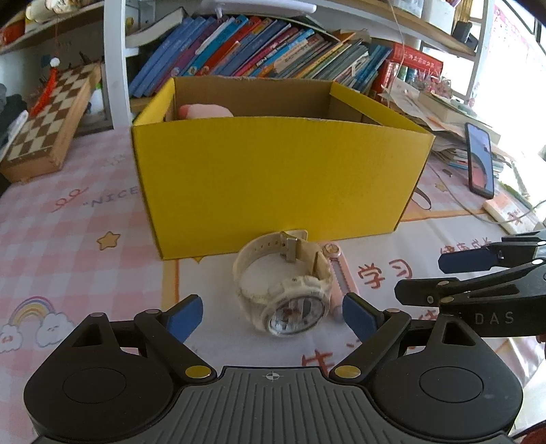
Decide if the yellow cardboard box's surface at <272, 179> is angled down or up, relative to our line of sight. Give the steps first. Normal (right, down, forward): [0.24, 0.66, -0.71]
Result: Down
